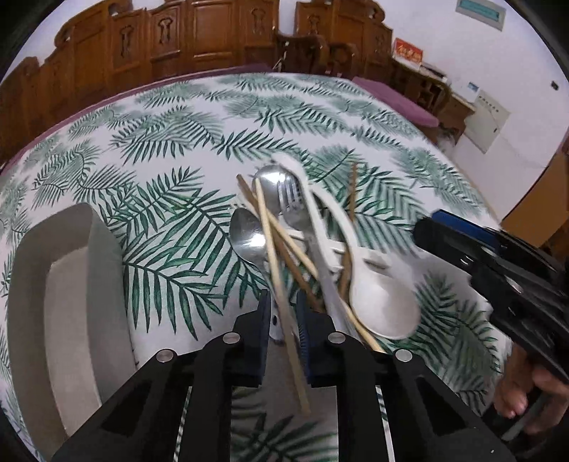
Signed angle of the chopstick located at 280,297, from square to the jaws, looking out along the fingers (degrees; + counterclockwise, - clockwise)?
15
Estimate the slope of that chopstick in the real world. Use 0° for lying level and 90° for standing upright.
7°.
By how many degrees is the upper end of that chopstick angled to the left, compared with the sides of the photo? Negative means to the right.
12
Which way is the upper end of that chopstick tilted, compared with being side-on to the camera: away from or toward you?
Away.
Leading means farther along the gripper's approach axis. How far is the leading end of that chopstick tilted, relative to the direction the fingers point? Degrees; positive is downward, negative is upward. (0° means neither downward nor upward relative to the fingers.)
-51
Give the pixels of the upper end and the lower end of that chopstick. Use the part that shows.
256,178 and 307,414
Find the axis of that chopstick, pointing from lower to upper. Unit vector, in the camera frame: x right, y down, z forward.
(-0.21, -0.88, 0.43)
